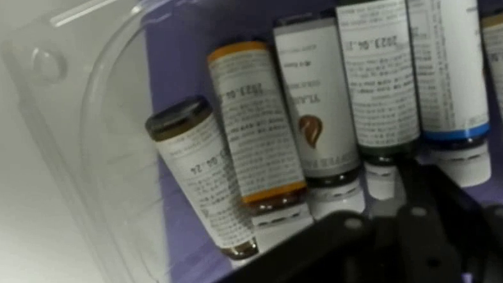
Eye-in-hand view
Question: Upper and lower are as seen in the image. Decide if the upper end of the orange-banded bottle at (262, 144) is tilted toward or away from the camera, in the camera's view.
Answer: Toward the camera.

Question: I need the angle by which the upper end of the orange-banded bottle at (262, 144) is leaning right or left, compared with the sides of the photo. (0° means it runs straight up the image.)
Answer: 14° left.

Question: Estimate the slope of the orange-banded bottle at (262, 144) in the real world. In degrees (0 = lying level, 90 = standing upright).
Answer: 1°.

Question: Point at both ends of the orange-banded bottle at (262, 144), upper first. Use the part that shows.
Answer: (236, 42) and (287, 244)

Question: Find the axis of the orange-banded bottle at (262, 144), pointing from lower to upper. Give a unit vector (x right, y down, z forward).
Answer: (-0.24, -0.95, -0.18)

